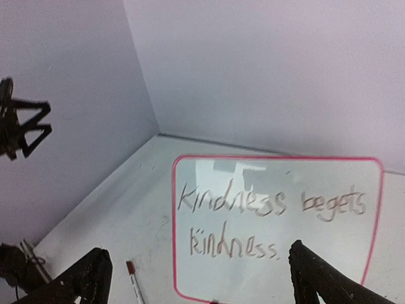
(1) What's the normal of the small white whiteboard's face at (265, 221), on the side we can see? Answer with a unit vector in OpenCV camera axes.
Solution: (-0.29, 0.03, -0.96)
